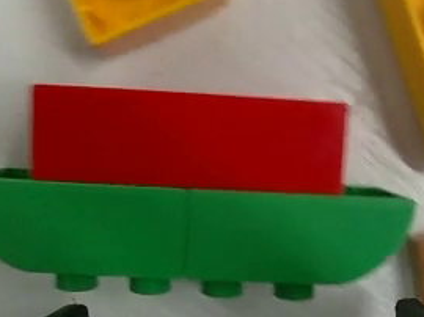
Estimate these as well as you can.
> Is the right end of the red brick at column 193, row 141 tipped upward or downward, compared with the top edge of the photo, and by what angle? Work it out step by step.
Ends: right column 346, row 152; left column 31, row 130
Result: downward by 4 degrees
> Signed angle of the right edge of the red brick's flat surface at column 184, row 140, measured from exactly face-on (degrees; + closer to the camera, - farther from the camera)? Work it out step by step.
Normal (right, down, forward): x=-0.06, y=0.01, z=-1.00
Result: 6
